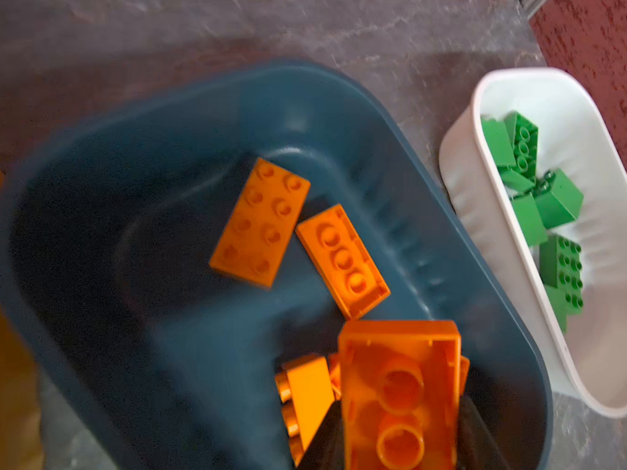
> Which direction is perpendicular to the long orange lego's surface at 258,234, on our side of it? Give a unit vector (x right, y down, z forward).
[0.24, -0.24, -0.94]
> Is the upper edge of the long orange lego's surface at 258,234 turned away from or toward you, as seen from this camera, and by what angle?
Away from me by 14°
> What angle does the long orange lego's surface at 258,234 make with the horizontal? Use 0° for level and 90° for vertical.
3°
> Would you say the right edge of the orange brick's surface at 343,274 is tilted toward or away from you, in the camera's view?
Away from me
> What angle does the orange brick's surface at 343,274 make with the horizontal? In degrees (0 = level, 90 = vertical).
2°
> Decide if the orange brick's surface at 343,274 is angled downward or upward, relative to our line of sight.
Upward
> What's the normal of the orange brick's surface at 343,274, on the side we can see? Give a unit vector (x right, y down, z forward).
[0.20, -0.24, -0.95]
